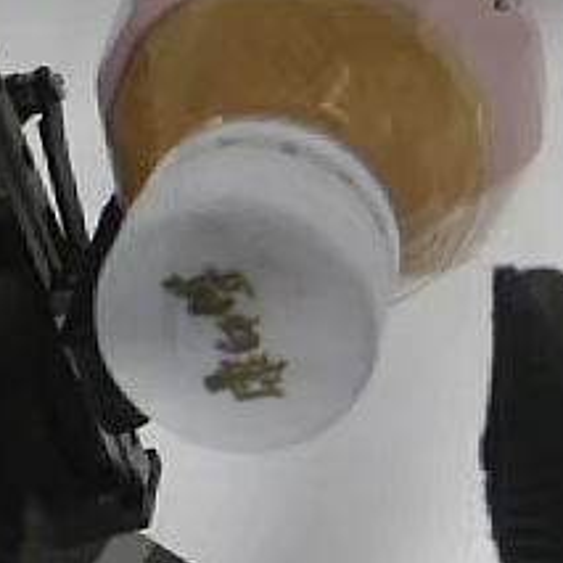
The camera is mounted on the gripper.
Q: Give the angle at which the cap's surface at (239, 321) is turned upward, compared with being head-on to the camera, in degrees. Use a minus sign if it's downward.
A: -25
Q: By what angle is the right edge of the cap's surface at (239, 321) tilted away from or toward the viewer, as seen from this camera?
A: 14 degrees toward the viewer
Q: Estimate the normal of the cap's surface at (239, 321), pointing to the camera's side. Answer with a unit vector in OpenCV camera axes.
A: [-0.19, 0.38, -0.90]
